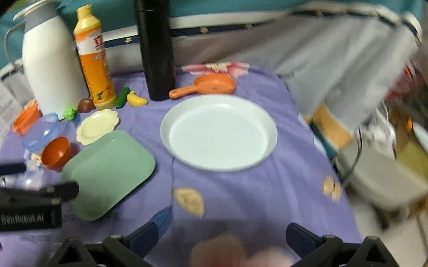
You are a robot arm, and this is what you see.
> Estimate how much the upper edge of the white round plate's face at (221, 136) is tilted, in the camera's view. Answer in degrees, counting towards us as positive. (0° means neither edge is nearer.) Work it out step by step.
Normal (right, down, forward): (-0.01, -0.73, -0.69)
Result: -46
